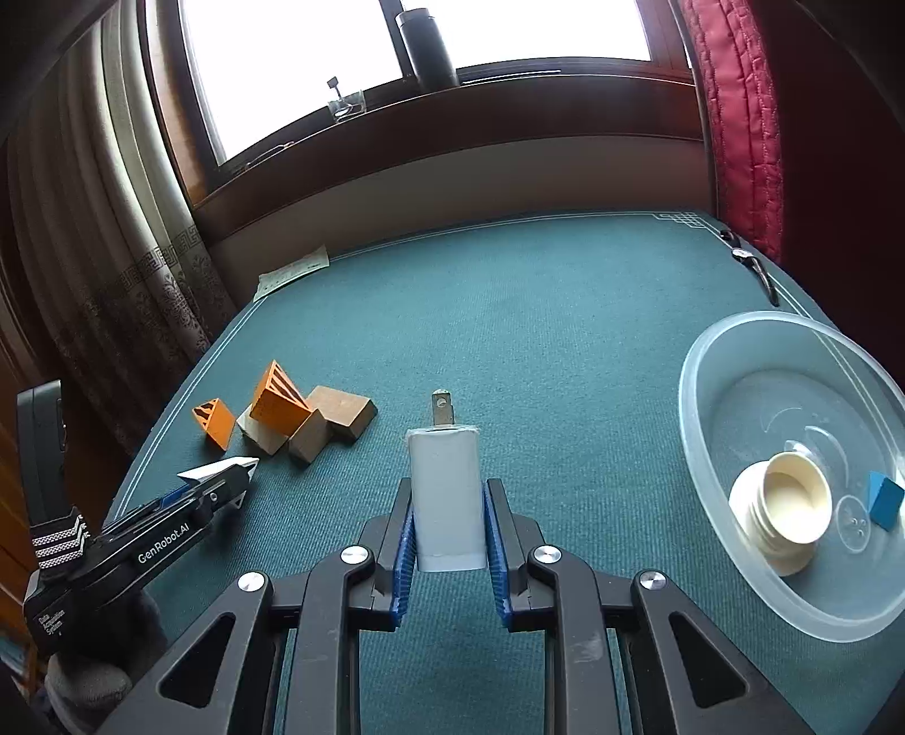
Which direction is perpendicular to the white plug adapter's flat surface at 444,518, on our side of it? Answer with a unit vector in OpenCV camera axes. [-0.06, -0.39, -0.92]
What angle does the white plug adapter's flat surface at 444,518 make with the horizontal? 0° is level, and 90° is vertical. 28 degrees
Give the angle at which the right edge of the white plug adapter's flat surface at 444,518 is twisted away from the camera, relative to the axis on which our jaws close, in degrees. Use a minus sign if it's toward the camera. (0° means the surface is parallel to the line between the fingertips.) -3
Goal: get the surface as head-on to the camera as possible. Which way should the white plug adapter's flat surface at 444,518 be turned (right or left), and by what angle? turn it 5 degrees right
